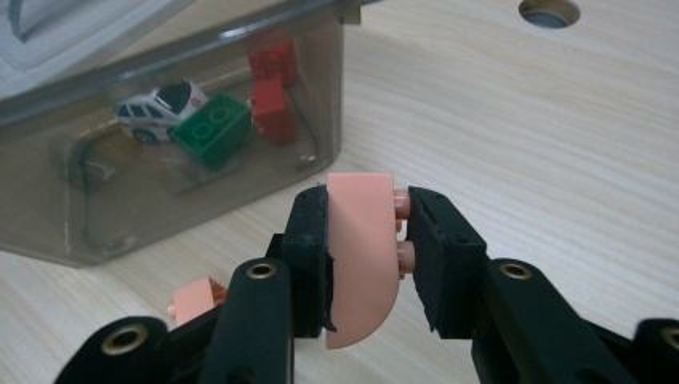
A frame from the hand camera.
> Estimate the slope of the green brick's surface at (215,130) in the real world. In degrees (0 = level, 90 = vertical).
85 degrees
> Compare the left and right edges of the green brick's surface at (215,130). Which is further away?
The right edge
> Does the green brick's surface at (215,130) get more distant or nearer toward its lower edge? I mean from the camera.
More distant
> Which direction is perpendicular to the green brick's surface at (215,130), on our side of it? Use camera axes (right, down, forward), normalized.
x=0.44, y=0.80, z=-0.40
